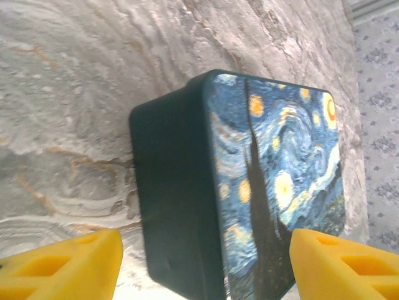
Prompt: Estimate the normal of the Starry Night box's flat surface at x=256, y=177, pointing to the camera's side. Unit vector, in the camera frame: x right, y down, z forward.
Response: [0.69, -0.05, -0.72]

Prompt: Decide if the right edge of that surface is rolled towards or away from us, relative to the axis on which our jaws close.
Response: Away.

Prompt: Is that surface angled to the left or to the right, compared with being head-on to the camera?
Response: Right.

